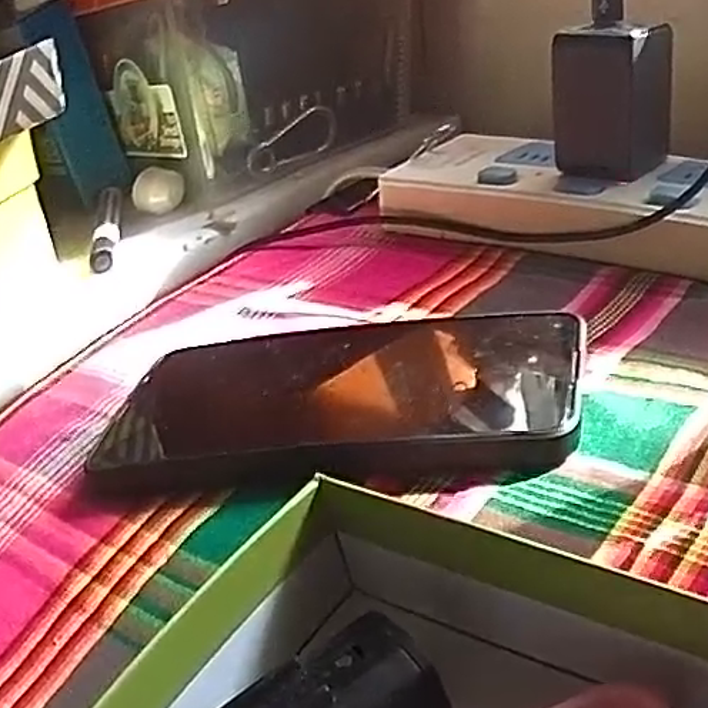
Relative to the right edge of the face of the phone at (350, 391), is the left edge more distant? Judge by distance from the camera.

Yes.

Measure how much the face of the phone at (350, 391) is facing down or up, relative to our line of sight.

59 degrees up.

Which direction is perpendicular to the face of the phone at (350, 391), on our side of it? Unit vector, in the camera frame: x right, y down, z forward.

x=-0.21, y=-0.86, z=-0.47

